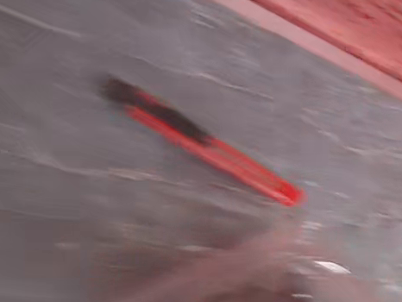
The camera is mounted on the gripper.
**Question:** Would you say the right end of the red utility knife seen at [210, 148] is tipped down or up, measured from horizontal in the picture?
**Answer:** Down

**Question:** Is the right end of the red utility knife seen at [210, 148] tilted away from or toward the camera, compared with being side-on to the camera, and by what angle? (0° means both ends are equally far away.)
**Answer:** 6° away

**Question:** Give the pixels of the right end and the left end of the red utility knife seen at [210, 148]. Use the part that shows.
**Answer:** [298, 202] and [104, 84]

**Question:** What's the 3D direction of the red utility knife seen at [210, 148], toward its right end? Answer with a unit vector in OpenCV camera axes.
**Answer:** x=0.87, y=0.47, z=0.10

